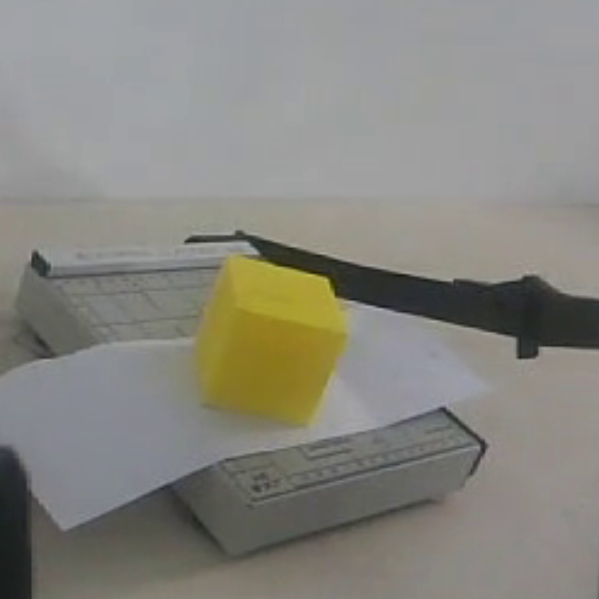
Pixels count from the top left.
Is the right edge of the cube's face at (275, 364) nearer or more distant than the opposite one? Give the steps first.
Normal (right, down, forward): [0.15, 0.50, -0.86]
Result: More distant
